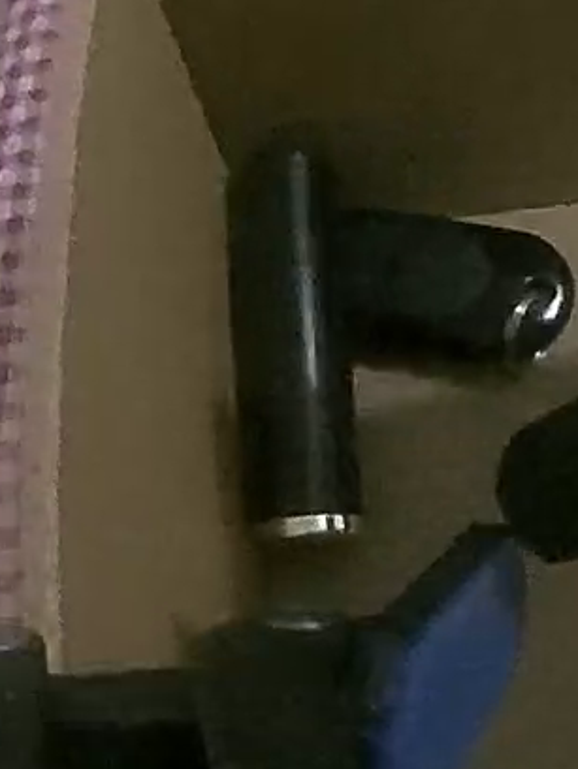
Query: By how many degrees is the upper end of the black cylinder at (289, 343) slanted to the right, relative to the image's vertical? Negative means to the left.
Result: -5
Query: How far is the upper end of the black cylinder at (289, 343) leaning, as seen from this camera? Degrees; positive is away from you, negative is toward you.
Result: 23
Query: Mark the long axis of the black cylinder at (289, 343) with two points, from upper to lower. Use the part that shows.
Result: (274, 145) and (311, 540)
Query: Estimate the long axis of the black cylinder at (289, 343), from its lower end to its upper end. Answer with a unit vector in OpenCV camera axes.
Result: [-0.09, -0.93, 0.35]
